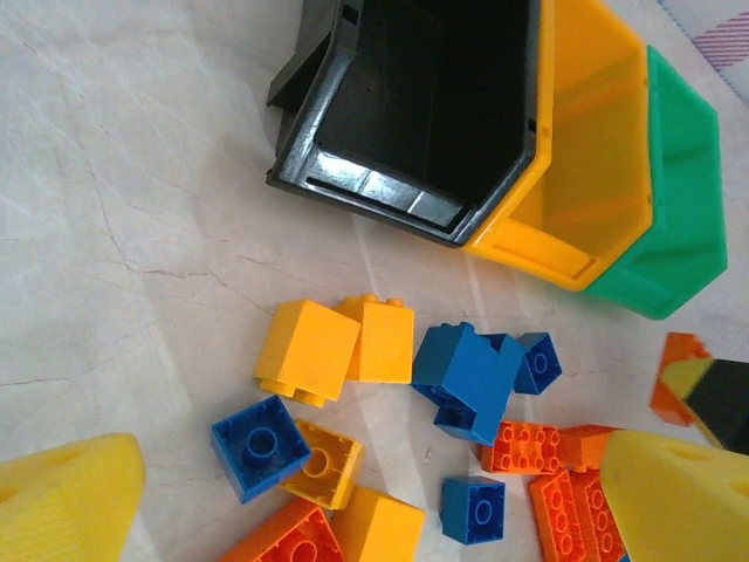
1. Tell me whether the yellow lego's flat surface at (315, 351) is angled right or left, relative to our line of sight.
right
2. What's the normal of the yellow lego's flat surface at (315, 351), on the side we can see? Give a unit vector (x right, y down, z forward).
[0.53, -0.11, -0.84]
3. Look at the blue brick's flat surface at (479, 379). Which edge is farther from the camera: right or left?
the right edge
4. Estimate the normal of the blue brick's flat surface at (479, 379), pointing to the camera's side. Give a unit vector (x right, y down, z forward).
[0.56, -0.13, -0.82]
